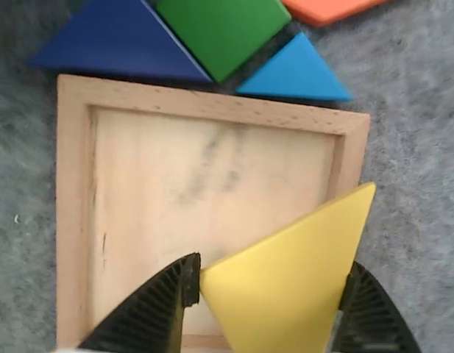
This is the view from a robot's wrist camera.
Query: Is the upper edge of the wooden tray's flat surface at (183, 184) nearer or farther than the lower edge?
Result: Nearer.
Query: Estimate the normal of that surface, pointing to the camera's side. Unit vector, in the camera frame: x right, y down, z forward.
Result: x=0.14, y=0.39, z=-0.91
